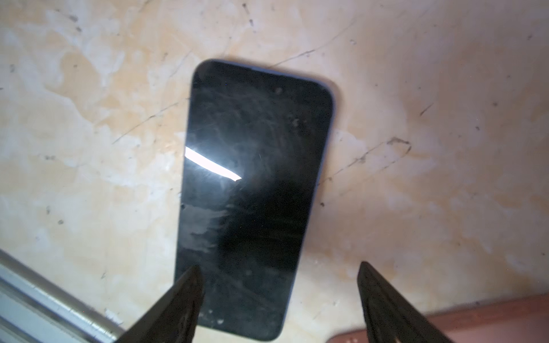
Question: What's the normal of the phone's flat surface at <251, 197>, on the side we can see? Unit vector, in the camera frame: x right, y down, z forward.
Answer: (-0.09, 0.21, -0.97)

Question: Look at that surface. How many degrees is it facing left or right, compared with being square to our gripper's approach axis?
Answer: left by 5 degrees

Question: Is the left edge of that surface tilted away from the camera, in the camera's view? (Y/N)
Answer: Y

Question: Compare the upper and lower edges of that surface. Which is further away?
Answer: lower

